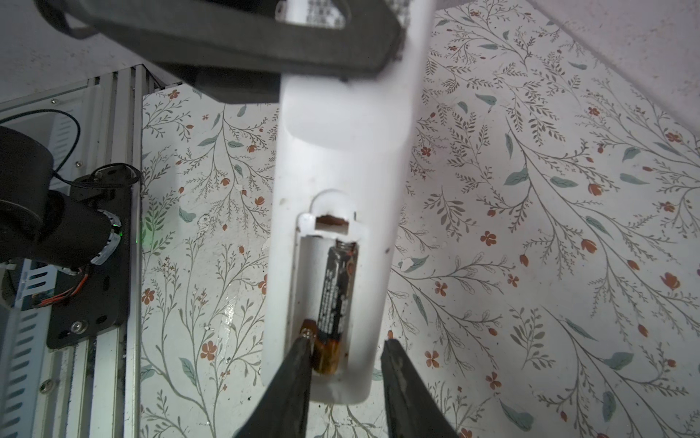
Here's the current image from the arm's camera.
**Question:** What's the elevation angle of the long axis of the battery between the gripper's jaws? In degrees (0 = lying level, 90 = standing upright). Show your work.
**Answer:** Ends: upper (343, 240); lower (323, 374)
Axis, lower to upper (right, down, forward): (0.16, -0.98, -0.07)
Up: (-0.03, -0.41, -0.91)
Result: 28 degrees

